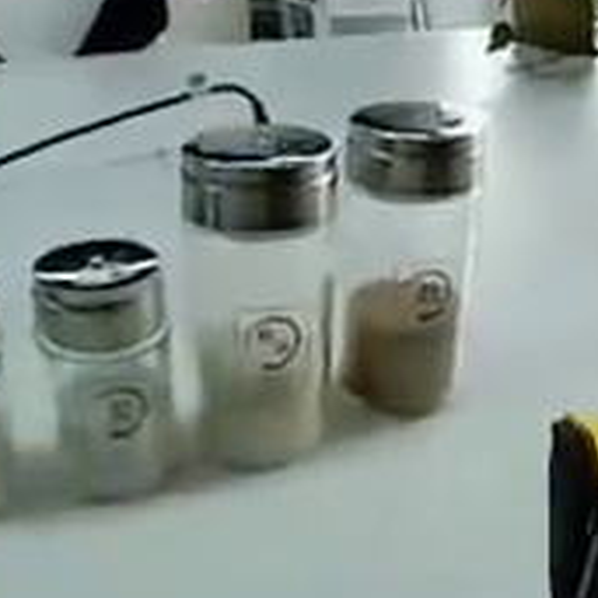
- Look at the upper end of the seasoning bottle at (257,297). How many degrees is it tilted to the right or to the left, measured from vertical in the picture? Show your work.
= Ends: upper (253,127); lower (260,467)
Result: 1 deg left
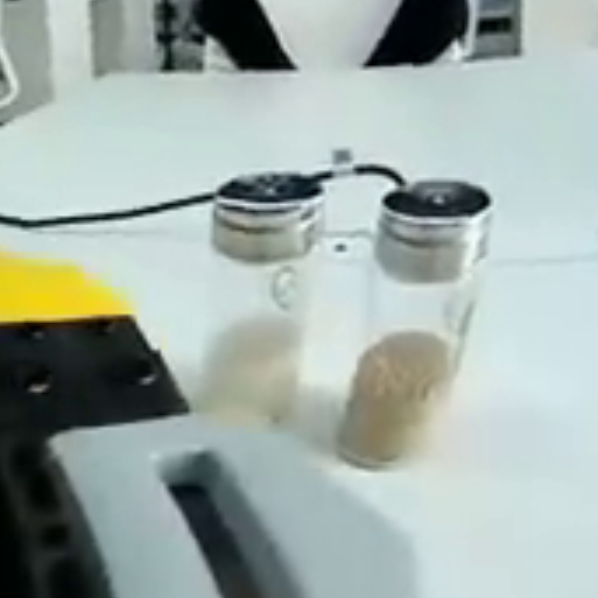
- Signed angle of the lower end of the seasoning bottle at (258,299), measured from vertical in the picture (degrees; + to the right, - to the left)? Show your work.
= Ends: lower (241,421); upper (266,175)
Result: -6
